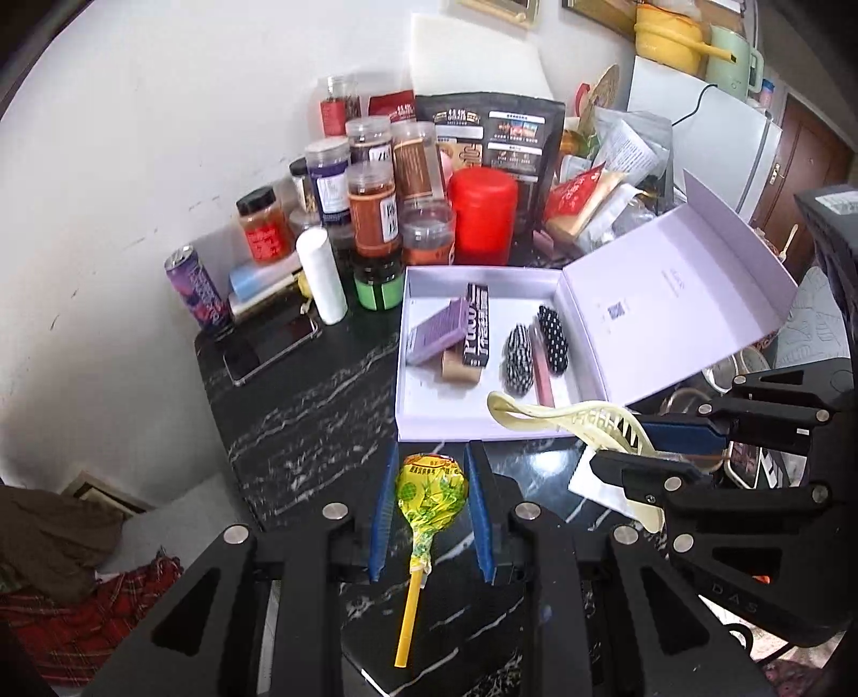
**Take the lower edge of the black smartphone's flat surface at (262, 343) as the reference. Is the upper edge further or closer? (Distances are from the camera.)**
Further.

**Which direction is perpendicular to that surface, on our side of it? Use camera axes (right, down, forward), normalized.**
[-0.04, -0.62, -0.78]

